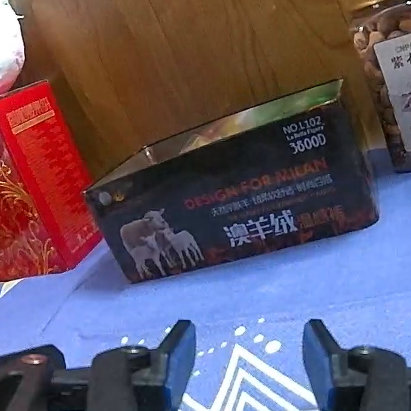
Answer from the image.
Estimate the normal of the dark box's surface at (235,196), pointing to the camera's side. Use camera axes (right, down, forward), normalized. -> x=-0.31, y=0.39, z=-0.87
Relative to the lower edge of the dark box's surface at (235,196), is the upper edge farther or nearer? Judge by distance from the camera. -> Nearer
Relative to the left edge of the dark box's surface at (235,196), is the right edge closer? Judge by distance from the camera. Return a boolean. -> True
